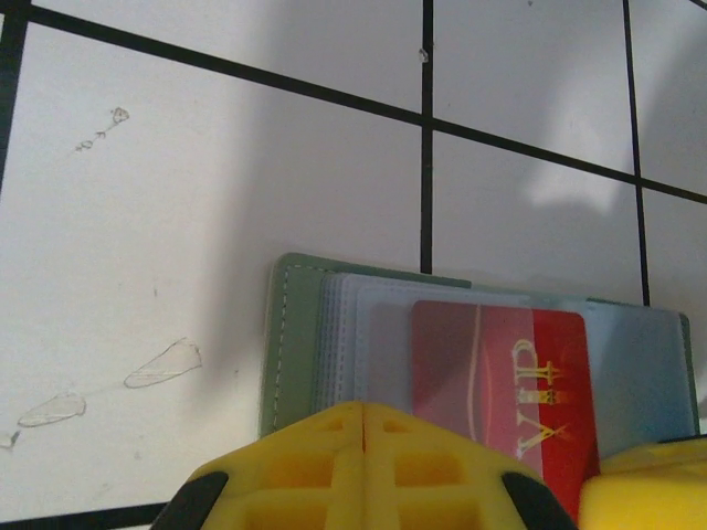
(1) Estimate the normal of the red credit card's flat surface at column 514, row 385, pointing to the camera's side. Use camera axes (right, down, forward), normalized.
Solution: (0.37, -0.20, -0.91)
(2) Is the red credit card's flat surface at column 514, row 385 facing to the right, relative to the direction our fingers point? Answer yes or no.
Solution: yes
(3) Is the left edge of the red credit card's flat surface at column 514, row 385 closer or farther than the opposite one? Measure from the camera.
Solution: closer
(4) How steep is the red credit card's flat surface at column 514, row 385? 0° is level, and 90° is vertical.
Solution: 5°
